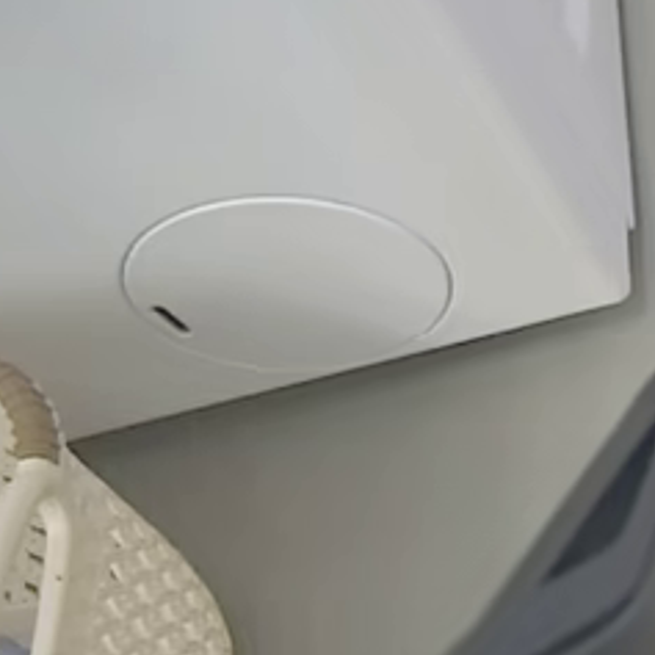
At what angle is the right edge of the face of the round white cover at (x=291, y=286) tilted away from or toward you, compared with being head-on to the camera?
5 deg toward me

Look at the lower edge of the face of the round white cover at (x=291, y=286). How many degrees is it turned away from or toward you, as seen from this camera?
56 deg away from me

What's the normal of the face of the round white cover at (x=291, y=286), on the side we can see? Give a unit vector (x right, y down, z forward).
x=-0.03, y=0.84, z=-0.54

